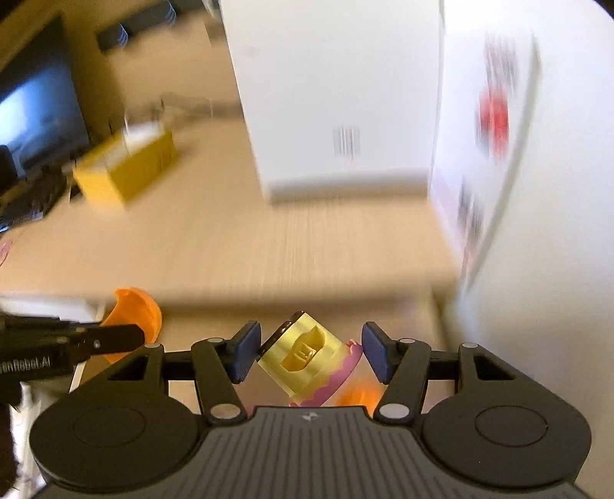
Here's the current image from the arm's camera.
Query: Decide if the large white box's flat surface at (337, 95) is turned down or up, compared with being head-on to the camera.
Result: Down.
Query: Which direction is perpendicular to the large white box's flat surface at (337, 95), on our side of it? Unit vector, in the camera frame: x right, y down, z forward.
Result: x=-0.04, y=0.72, z=-0.70
